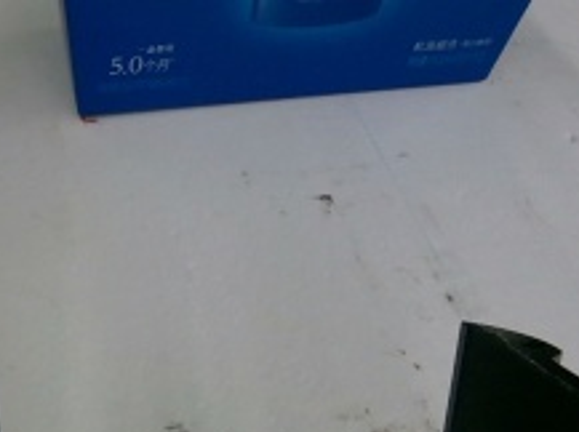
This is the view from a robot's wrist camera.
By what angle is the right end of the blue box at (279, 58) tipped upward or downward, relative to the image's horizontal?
upward by 3°
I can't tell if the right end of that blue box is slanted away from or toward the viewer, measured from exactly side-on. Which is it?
away from the viewer
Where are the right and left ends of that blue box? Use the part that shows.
(518, 48) and (69, 68)
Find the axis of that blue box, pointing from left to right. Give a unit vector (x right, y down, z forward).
x=0.93, y=-0.06, z=0.36
